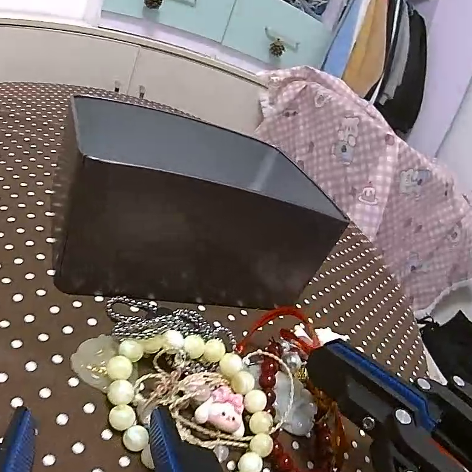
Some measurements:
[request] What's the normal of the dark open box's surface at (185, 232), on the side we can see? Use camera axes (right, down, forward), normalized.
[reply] x=0.37, y=0.60, z=-0.71
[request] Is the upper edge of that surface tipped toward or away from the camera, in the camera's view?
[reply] Toward
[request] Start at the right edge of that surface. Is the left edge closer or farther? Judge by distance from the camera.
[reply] Closer
